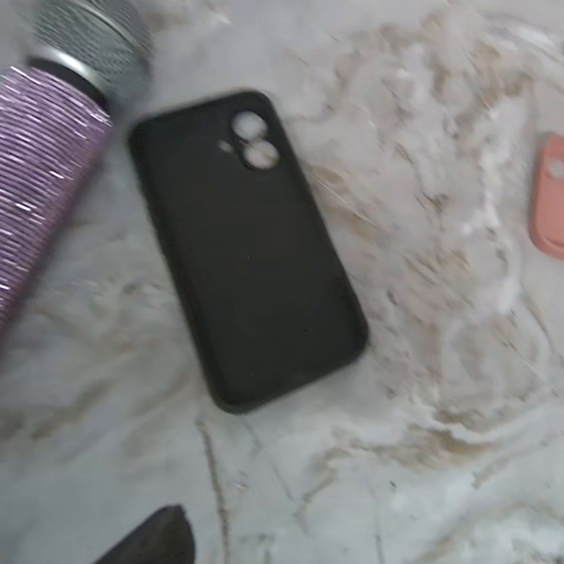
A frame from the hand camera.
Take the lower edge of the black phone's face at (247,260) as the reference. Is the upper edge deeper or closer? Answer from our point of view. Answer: deeper
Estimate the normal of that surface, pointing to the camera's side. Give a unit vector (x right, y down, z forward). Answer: x=-0.03, y=-0.37, z=-0.93
